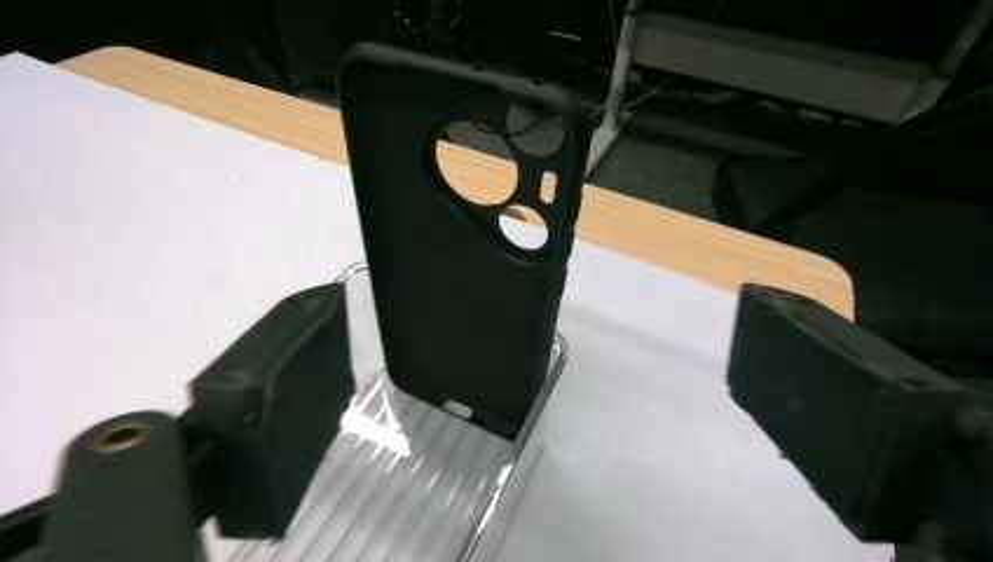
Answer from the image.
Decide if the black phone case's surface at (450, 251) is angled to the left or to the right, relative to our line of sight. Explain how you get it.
Normal (right, down, forward): (-0.36, 0.62, -0.69)
Result: left
